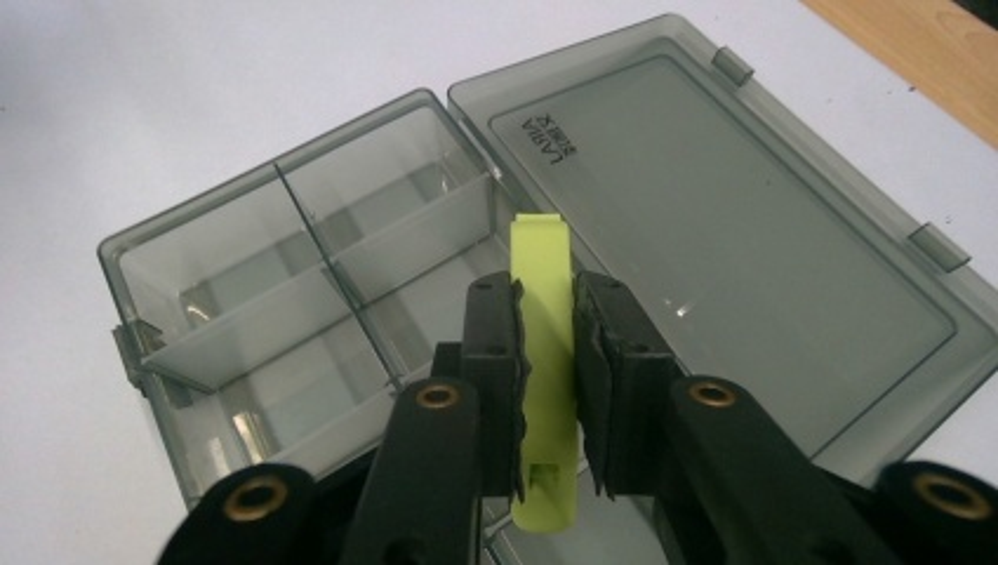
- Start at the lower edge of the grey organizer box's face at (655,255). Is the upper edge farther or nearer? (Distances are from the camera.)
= farther
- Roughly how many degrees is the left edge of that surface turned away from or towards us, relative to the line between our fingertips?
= 2° away
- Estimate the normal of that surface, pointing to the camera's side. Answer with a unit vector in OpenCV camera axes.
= x=-0.03, y=-0.39, z=-0.92
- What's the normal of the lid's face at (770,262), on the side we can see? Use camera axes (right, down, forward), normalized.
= x=-0.03, y=-0.39, z=-0.92
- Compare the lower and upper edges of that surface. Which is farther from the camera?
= upper
